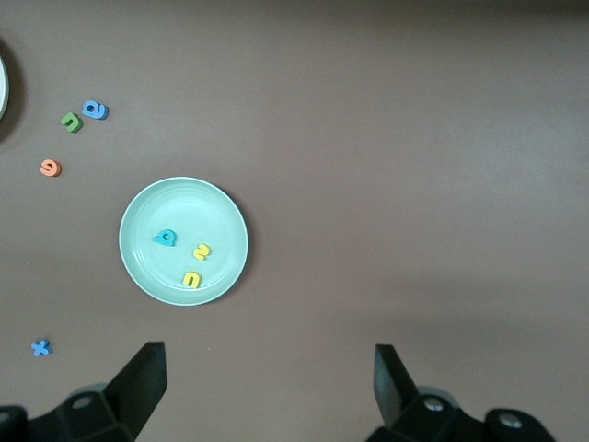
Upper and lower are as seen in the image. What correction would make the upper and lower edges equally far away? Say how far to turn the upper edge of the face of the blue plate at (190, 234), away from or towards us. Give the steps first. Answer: Normal (right, down, forward): [-0.04, 0.09, -1.00]
Result: turn it 7° away from us
